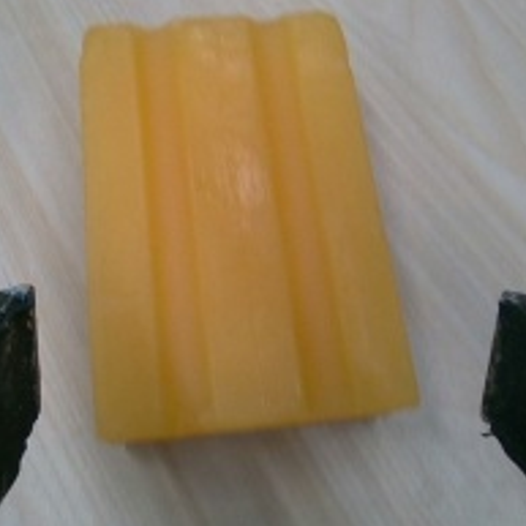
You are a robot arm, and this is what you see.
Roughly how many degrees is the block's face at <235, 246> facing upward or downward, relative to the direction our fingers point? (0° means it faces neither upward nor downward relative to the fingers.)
33 degrees upward
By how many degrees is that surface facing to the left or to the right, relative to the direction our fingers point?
2 degrees to the right
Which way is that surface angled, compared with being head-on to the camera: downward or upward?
Upward
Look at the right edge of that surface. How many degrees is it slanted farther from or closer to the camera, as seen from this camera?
6 degrees farther from the camera
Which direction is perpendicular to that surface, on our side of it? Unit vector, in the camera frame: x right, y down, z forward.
(0.14, -0.28, -0.95)
